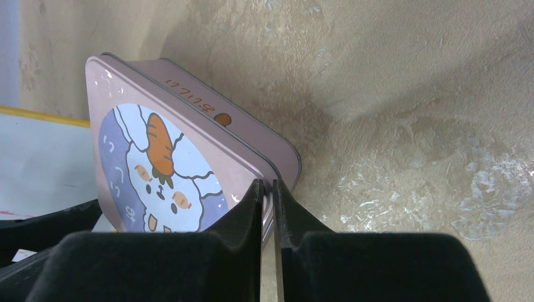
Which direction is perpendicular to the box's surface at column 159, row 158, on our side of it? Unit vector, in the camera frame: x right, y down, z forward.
[-0.54, 0.35, -0.77]

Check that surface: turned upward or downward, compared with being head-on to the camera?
Down

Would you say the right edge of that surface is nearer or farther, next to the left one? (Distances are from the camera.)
Nearer

